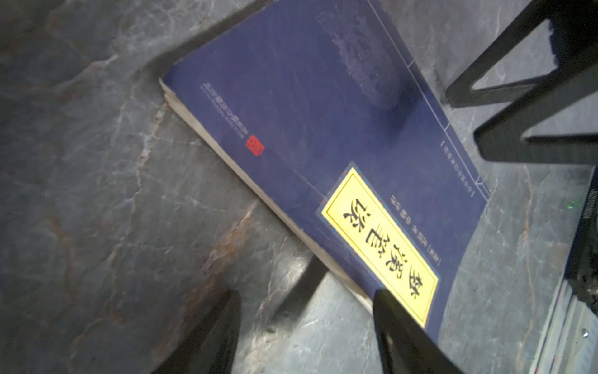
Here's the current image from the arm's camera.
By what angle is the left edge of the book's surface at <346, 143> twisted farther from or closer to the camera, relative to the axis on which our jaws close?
closer to the camera by 25 degrees
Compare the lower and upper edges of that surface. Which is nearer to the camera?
the lower edge
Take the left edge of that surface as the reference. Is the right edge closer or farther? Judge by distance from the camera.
farther
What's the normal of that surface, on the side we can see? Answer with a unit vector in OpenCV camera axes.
(0.42, -0.08, -0.90)
